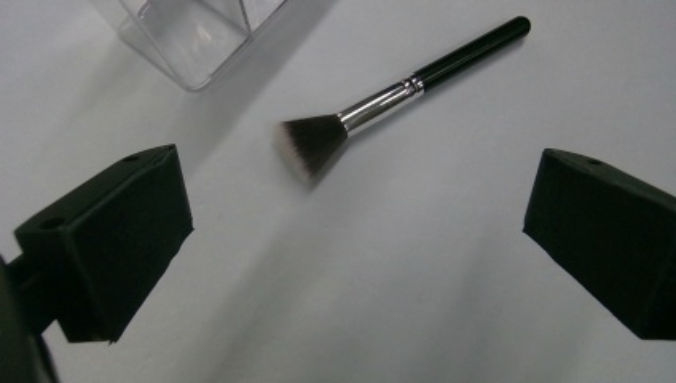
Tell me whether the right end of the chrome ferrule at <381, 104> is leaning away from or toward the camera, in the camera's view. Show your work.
Ends: right <421, 82>; left <342, 125>
Axis, left to right (right, down, forward): (0.84, -0.50, 0.22)
Result: away
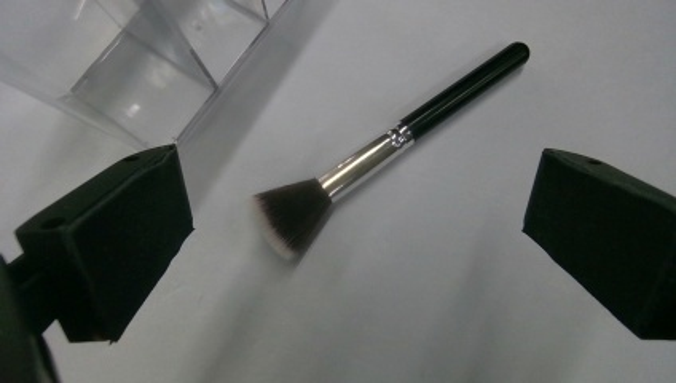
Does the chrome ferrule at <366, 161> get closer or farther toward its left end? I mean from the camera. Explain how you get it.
Ends: left <325, 191>; right <409, 130>
Axis, right to left (right, down, forward): (-0.80, 0.58, -0.14)
Result: closer
